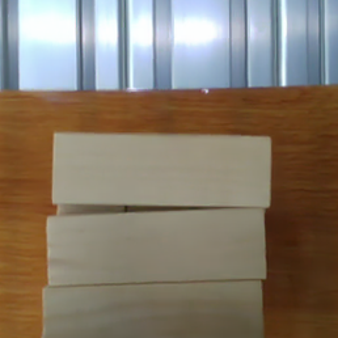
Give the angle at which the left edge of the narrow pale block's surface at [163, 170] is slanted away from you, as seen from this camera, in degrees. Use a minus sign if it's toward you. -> -2
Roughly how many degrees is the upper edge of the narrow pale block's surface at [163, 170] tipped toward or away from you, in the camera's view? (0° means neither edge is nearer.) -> 2° away.
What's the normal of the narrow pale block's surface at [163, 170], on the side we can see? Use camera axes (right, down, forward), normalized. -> [0.04, -0.04, -1.00]
